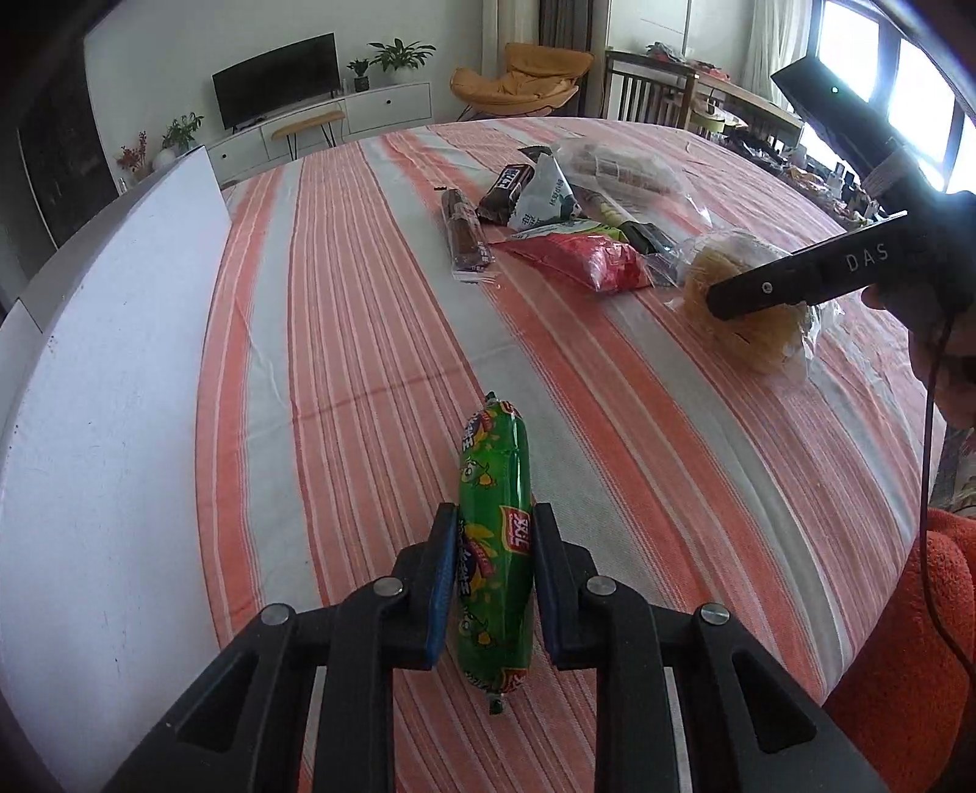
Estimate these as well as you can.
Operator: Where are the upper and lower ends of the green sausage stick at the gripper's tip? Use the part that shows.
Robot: (490,391) and (498,714)
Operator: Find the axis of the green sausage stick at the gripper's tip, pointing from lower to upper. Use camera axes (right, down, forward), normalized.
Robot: (-0.02, -0.84, 0.53)
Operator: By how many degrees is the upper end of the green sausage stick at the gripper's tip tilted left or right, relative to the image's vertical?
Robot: left by 1°
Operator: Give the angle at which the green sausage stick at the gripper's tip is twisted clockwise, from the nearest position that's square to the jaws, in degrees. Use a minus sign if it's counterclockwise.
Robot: -2
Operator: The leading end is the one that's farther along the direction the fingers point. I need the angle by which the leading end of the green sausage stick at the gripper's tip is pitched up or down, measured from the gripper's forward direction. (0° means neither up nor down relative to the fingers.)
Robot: up by 46°
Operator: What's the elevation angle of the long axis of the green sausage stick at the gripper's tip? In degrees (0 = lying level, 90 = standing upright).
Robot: 4°
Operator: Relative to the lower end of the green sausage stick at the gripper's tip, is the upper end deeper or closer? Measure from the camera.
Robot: deeper
